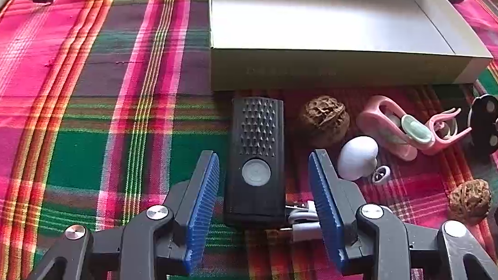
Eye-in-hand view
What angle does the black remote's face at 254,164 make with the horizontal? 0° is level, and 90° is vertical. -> 2°
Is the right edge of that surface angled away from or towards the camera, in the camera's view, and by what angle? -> 6° away
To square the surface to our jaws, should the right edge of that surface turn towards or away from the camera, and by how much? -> turn it 6° towards the camera
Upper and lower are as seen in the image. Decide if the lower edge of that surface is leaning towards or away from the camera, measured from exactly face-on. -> towards
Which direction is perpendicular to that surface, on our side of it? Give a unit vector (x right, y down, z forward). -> (0.09, -0.46, -0.89)
